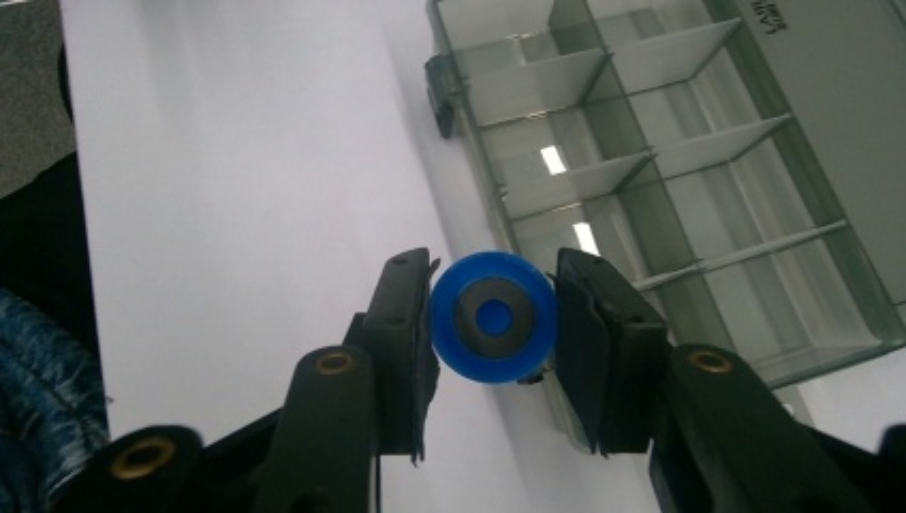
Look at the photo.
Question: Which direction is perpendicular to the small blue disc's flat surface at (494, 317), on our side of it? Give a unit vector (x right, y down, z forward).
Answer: x=-0.02, y=0.09, z=-1.00

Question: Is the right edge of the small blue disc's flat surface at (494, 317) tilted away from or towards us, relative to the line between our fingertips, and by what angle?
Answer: 2 deg towards

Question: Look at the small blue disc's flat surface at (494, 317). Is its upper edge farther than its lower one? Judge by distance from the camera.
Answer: No

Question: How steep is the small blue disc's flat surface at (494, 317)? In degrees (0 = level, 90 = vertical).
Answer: 20 deg

